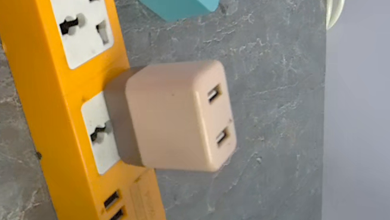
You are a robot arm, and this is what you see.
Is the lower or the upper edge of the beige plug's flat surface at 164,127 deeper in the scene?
Lower.
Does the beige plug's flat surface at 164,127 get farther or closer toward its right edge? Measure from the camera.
Closer.
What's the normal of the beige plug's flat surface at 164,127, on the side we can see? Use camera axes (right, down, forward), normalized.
[-0.39, 0.40, -0.83]
